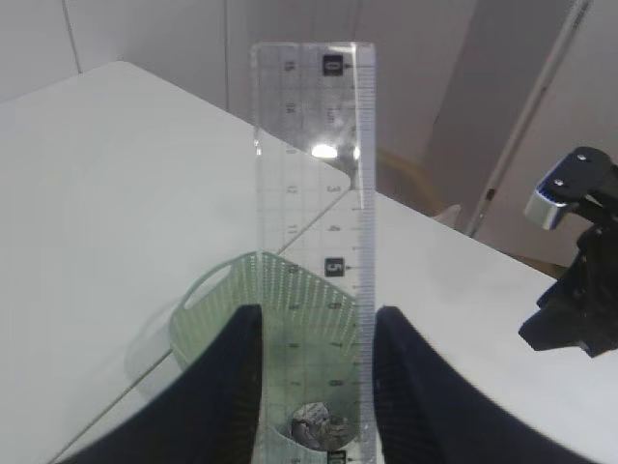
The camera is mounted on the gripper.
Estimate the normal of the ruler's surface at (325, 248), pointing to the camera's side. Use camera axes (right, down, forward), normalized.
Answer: (0.05, 0.09, -1.00)
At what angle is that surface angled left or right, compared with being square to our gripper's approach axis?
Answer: 3 degrees right
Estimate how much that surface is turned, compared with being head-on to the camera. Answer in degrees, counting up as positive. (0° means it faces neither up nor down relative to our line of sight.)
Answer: -7
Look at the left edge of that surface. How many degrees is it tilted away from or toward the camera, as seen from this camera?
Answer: 5 degrees toward
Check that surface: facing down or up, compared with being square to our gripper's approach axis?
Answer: up
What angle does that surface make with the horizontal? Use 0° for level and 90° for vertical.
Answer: 51 degrees
